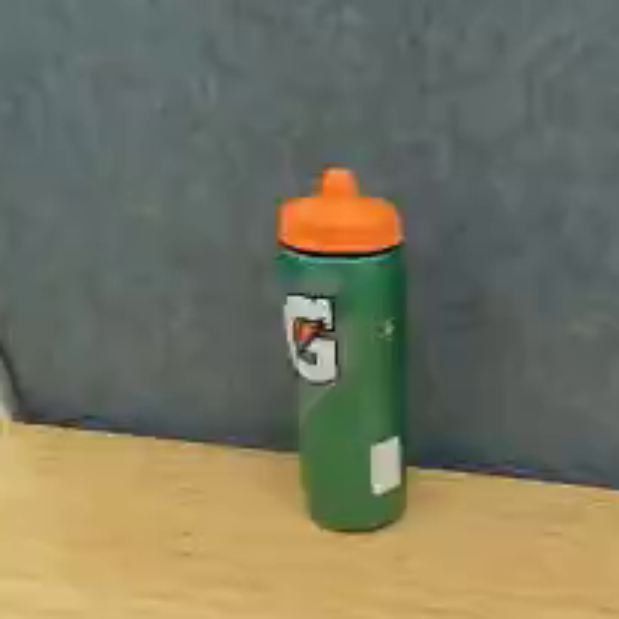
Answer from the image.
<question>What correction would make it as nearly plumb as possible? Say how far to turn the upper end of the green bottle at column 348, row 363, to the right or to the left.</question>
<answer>0 degrees</answer>
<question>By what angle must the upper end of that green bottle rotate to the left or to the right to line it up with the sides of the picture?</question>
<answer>Turn it 3 degrees to the right</answer>
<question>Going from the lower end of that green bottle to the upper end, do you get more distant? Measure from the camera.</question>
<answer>No</answer>
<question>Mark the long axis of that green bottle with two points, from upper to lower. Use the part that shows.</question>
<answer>column 337, row 169 and column 358, row 530</answer>
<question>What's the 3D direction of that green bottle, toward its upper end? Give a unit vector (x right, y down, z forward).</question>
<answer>(-0.06, -0.96, -0.27)</answer>
